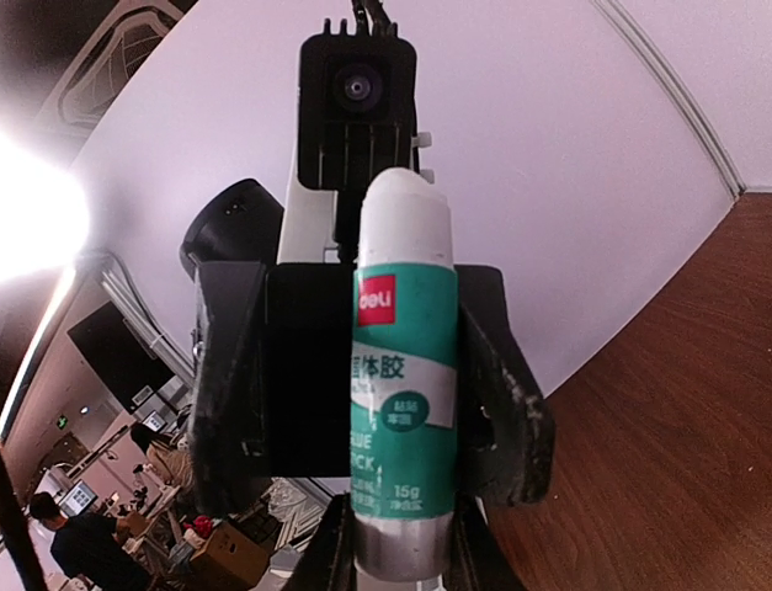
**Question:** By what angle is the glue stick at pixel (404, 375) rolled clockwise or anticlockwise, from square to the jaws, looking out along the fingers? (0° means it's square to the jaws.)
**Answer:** 1° clockwise

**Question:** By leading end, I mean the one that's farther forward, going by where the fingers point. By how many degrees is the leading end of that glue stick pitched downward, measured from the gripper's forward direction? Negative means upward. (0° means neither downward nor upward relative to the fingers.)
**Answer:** -56

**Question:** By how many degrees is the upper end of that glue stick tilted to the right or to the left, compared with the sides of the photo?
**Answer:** 0°

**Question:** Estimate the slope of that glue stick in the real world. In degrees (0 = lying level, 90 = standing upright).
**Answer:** 43°

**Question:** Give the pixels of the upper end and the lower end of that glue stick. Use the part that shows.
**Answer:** (403, 169) and (403, 581)

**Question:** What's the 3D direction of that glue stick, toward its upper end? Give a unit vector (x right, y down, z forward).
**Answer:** [0.01, -0.99, 0.17]

